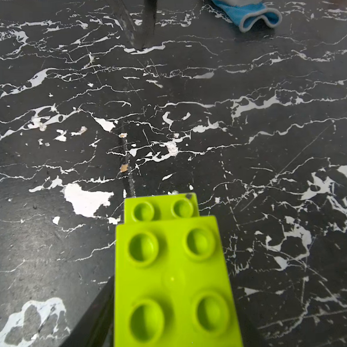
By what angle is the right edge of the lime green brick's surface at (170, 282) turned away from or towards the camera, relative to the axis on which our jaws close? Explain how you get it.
Normal (right, down, forward): (0.07, -0.49, -0.87)
Line between the fingertips: (1.00, 0.01, 0.03)
Result: away by 2°
